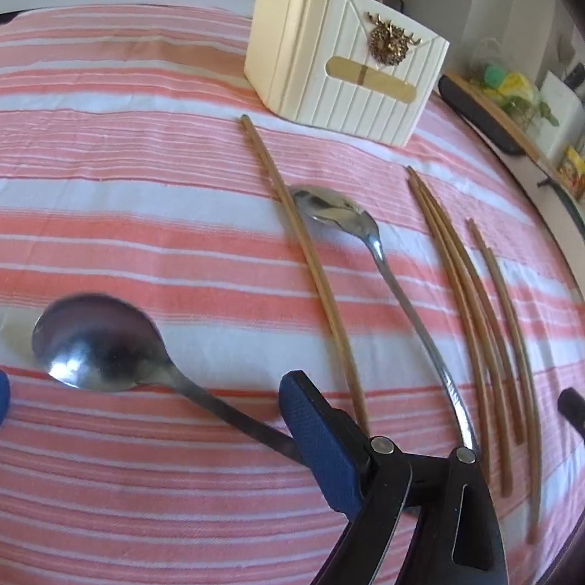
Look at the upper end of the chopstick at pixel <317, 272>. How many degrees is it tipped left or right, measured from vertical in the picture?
21 degrees left
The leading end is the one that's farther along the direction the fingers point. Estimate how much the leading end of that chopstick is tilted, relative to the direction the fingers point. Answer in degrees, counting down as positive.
-41
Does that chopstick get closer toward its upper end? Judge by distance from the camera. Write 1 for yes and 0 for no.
0
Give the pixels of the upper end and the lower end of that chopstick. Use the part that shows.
<241, 115> and <365, 438>
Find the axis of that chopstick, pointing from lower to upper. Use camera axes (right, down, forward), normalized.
(-0.29, -0.85, 0.45)
